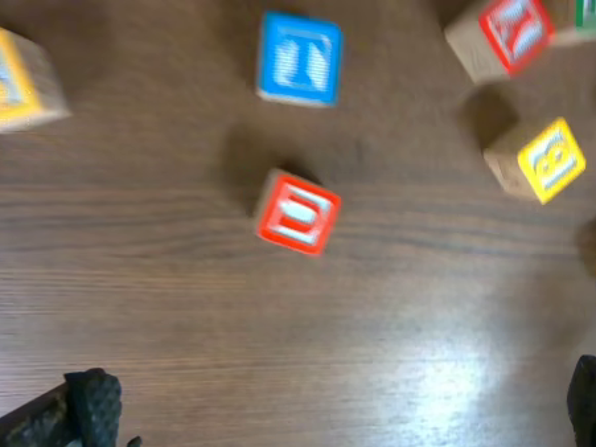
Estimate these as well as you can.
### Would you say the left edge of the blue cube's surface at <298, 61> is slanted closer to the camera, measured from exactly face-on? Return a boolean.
true

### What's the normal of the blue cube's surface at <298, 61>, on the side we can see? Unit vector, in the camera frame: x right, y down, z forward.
[0.14, 0.22, -0.96]

